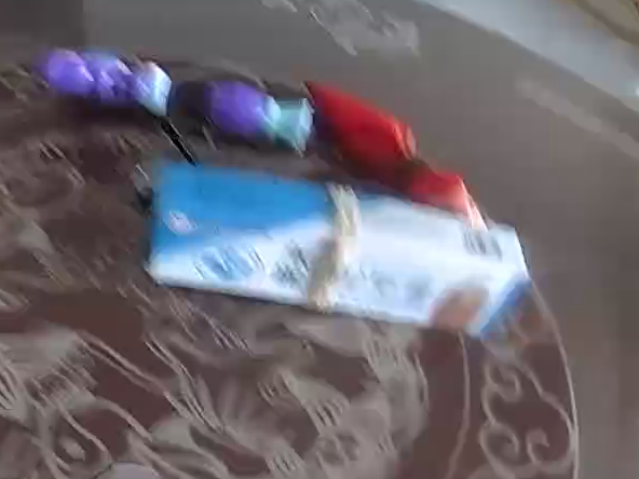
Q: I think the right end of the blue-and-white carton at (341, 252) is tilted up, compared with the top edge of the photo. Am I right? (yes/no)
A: no
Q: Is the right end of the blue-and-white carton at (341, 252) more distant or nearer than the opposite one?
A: more distant
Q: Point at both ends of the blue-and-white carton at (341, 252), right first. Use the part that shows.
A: (527, 291) and (150, 222)
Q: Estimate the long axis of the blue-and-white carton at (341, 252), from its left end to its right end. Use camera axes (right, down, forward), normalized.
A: x=0.97, y=0.15, z=0.21
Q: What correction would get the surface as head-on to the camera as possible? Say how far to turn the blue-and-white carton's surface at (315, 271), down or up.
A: turn it up by 51°
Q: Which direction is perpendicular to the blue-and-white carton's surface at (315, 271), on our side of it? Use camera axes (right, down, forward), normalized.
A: x=0.04, y=0.74, z=-0.67
